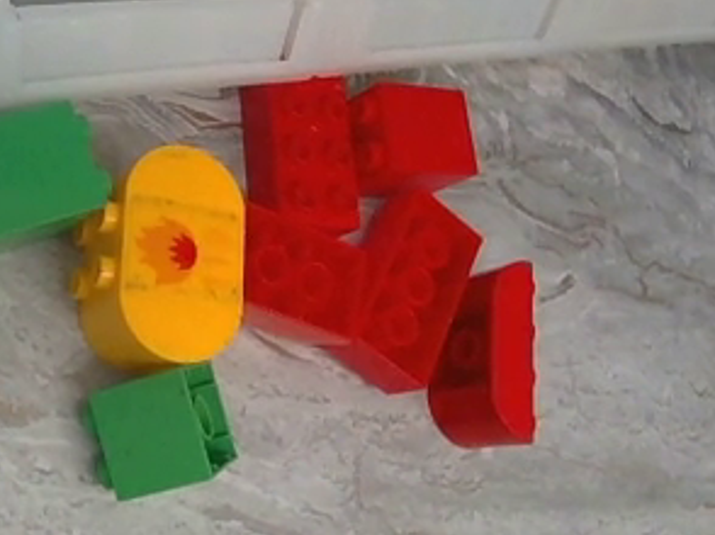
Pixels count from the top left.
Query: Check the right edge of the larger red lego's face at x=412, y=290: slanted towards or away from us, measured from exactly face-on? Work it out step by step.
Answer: Normal (right, down, forward): x=0.59, y=-0.24, z=-0.77
Result: away
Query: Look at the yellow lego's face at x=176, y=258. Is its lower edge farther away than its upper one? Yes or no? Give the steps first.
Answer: Normal (right, down, forward): x=0.57, y=-0.22, z=-0.79
Result: no
